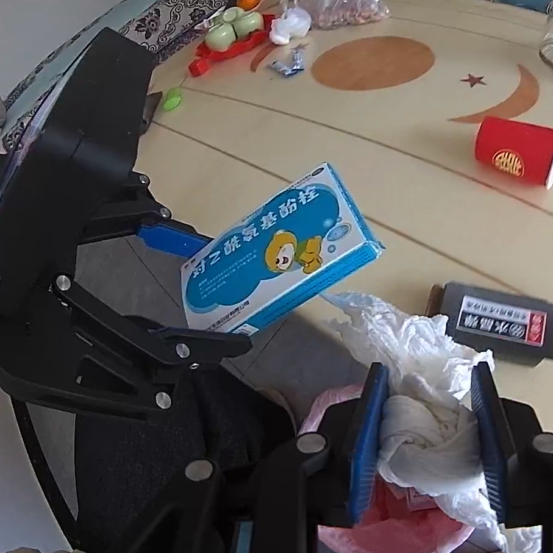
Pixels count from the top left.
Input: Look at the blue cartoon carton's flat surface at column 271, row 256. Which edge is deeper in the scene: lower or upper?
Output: Upper
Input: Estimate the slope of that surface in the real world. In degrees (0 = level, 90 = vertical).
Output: 11 degrees
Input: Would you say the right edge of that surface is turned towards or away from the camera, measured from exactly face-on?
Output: Towards
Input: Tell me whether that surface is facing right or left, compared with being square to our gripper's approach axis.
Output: Left
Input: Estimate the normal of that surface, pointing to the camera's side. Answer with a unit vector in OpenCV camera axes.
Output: [-0.51, -0.36, -0.78]
